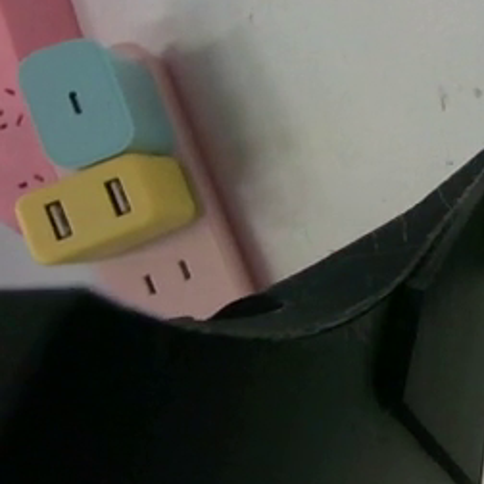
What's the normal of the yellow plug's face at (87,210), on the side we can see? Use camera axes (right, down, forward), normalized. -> (-0.31, 0.29, -0.90)
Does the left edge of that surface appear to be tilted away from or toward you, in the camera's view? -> Away from me
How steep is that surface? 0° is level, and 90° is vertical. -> 43 degrees
